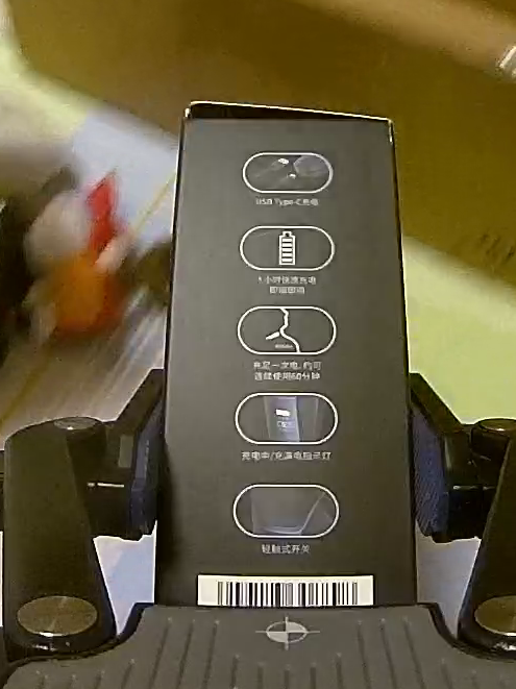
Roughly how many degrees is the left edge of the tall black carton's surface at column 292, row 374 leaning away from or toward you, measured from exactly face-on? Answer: 2° toward me
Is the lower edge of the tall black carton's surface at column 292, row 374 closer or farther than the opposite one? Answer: closer
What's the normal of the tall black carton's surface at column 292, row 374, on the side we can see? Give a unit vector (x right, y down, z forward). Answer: x=0.00, y=-0.33, z=-0.94
